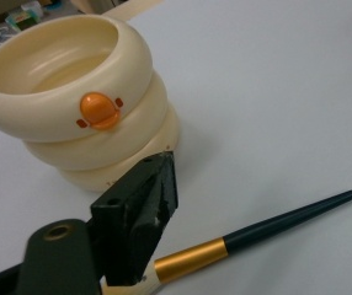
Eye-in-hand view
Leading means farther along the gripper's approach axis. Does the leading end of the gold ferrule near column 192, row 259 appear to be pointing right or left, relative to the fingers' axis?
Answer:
Right
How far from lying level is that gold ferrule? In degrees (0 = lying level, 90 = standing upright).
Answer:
1 degree
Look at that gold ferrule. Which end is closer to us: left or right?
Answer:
The right end
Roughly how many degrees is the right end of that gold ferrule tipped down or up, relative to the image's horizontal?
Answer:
Up by 22 degrees
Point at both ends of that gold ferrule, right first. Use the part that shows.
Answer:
column 225, row 246 and column 156, row 274
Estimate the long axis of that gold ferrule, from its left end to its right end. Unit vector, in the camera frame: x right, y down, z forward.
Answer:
[0.94, -0.32, -0.07]
